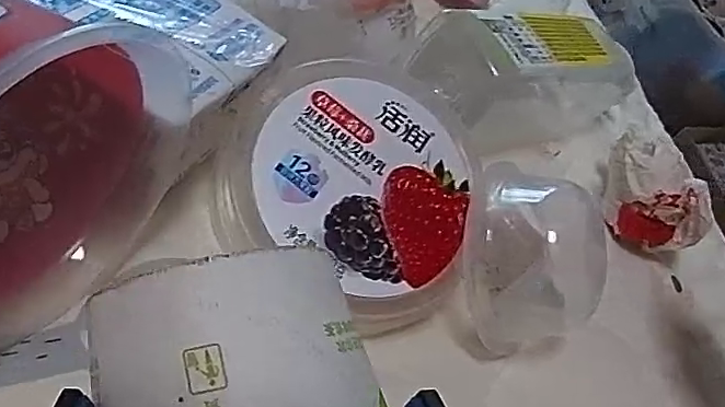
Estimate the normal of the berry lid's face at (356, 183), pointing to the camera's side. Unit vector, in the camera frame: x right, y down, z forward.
(0.35, -0.31, -0.89)
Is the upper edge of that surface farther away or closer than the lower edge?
Farther away
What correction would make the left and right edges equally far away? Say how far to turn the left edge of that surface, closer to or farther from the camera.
Turn it farther from the camera by 21°
